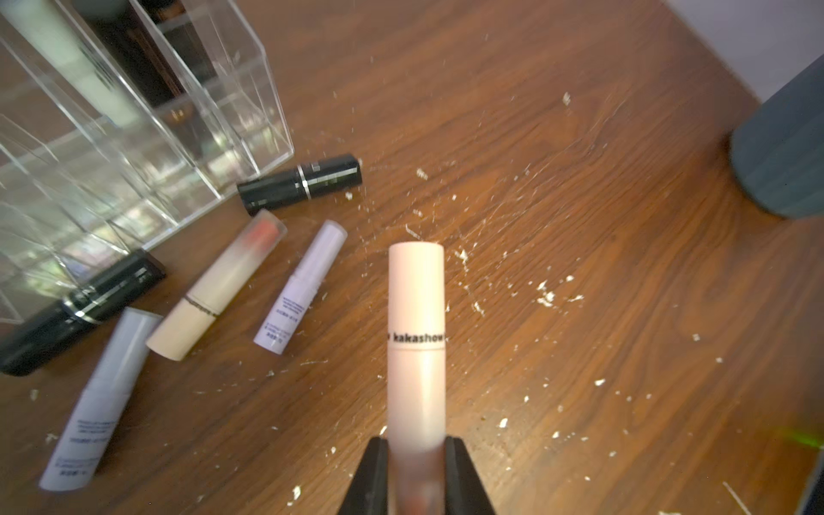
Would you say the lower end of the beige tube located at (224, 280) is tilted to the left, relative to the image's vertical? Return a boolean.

true

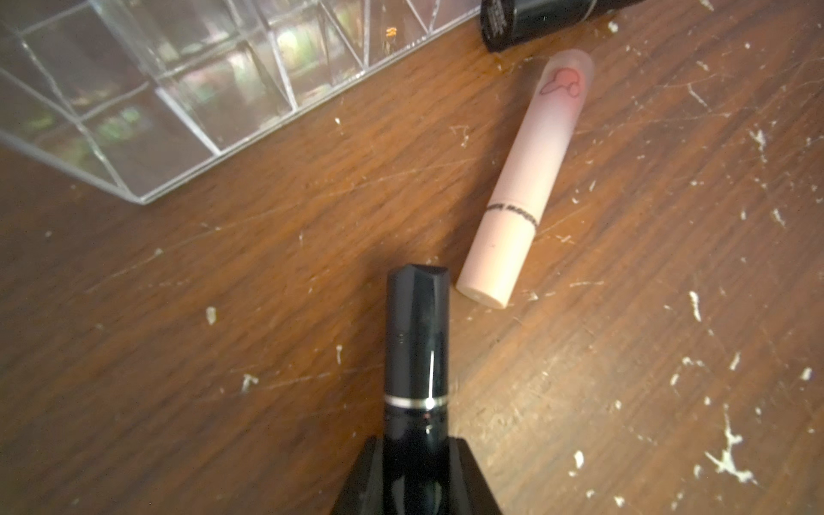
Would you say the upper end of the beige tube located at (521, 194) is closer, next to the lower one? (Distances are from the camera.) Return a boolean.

false

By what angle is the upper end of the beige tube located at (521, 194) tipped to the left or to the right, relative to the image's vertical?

right by 22 degrees

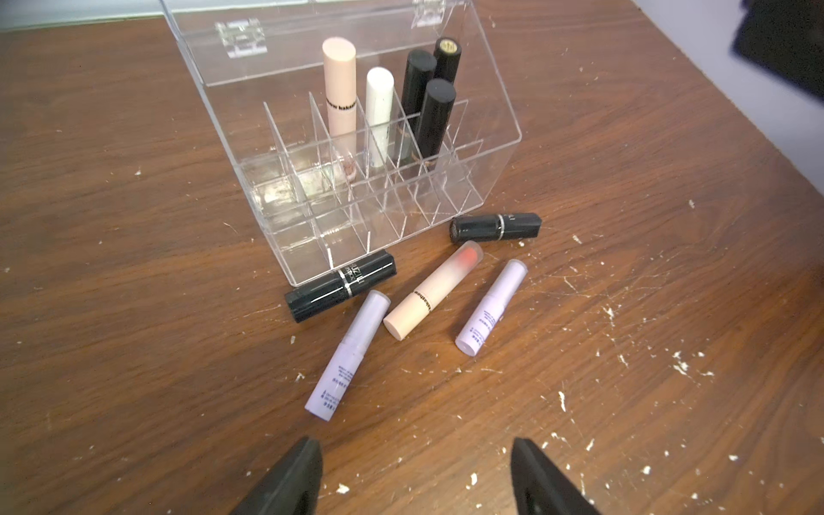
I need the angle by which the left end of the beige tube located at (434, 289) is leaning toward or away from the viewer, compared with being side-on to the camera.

toward by 27 degrees

